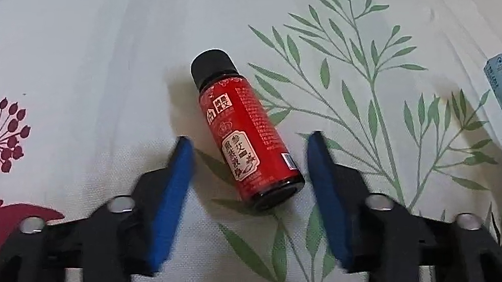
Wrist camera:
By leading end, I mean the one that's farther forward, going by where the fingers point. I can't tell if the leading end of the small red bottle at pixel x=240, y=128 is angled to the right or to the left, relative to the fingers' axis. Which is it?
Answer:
to the left
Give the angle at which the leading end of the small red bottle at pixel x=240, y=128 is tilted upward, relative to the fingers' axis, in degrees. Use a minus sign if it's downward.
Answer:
32
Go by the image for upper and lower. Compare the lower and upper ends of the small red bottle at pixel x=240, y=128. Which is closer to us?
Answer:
the lower end
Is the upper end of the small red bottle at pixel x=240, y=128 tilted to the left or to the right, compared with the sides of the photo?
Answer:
to the left
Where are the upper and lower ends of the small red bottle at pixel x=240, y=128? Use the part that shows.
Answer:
x=202, y=53 and x=280, y=203
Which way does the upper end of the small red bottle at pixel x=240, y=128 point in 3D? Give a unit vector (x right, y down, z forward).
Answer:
x=-0.42, y=-0.80, z=0.43
